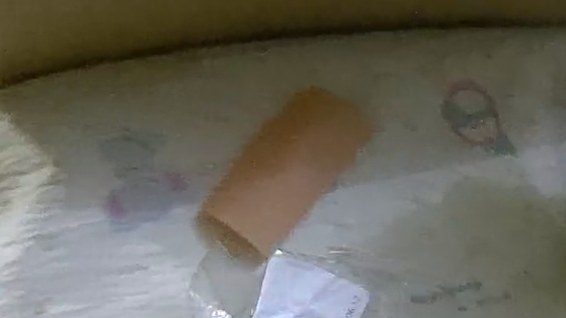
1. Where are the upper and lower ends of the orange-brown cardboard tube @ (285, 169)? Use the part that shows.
(347, 97) and (223, 241)
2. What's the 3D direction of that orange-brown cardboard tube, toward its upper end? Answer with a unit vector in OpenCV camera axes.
x=0.61, y=-0.71, z=0.35
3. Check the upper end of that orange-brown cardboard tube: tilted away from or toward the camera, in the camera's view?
Away
